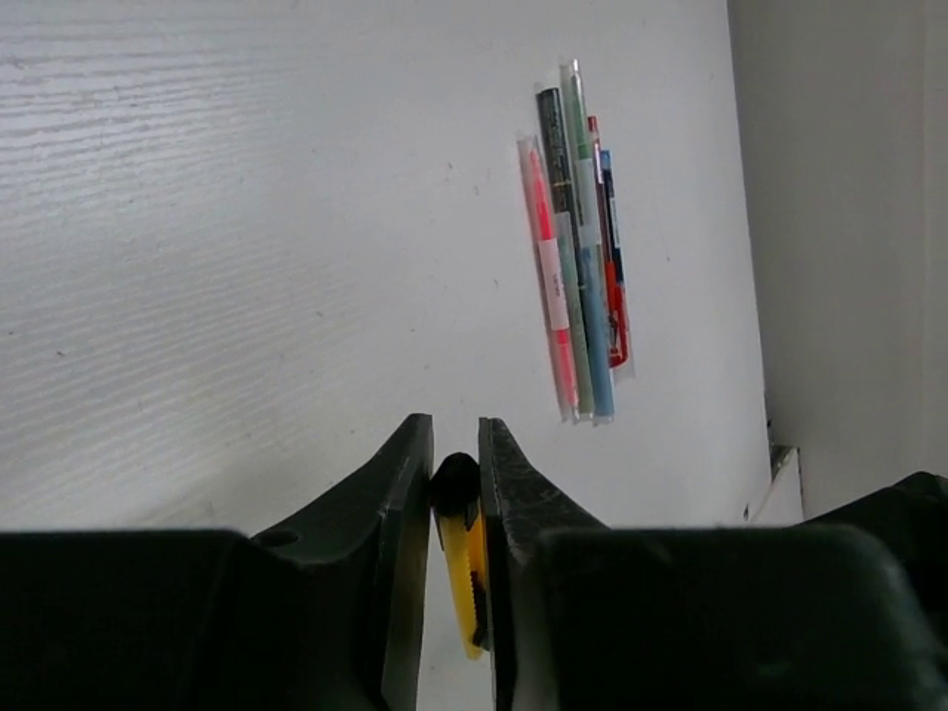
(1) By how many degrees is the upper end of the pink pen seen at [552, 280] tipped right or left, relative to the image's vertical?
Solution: 9° left
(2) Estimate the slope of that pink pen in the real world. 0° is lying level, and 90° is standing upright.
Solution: 0°
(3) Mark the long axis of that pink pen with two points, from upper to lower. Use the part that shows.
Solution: [529, 137] and [572, 417]
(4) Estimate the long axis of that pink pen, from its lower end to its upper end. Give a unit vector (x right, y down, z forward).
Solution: x=-0.18, y=-0.96, z=-0.23
